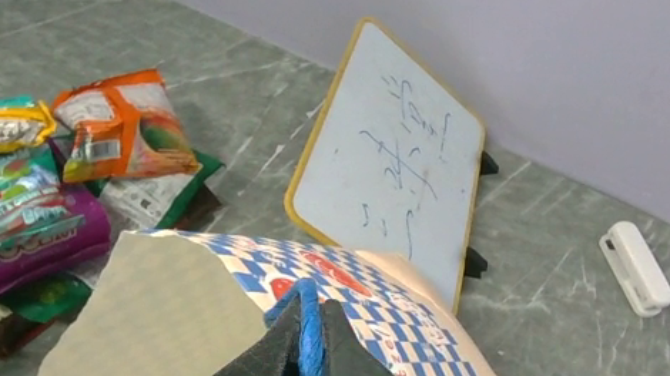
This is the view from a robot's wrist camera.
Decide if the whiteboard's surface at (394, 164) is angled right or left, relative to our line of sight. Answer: Right.
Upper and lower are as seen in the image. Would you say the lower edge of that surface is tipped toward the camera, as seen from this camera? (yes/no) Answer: Yes.
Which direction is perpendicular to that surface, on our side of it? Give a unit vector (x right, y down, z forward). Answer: x=0.61, y=-0.38, z=-0.70
